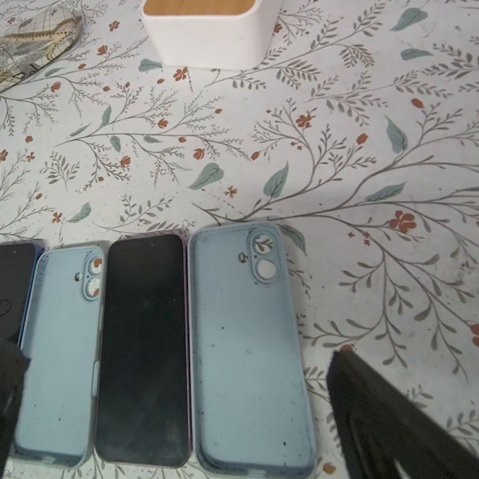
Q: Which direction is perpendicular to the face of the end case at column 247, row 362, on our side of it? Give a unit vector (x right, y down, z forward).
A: (-0.15, -0.28, -0.95)
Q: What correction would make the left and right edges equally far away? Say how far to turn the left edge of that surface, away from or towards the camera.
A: Turn it 8° towards the camera
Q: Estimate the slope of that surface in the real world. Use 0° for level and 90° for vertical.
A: 1°
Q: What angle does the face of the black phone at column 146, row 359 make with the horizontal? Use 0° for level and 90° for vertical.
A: 2°
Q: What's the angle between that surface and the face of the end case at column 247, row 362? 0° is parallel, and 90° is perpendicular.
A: 2°
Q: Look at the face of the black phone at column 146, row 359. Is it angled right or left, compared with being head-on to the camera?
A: Left
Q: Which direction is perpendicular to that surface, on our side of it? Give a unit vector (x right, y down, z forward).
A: (-0.13, -0.25, -0.96)
